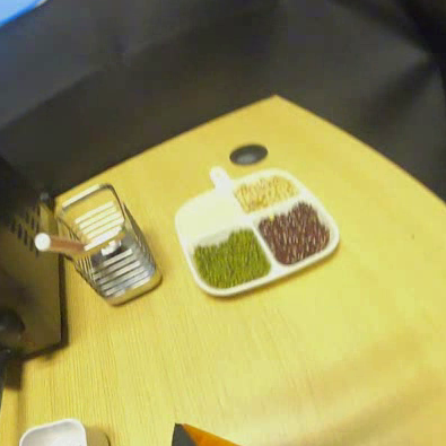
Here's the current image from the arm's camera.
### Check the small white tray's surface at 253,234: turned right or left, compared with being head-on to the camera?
Left

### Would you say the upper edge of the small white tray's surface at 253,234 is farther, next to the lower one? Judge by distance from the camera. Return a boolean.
True

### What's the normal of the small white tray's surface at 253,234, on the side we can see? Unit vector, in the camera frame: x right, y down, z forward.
(-0.23, -0.65, -0.72)

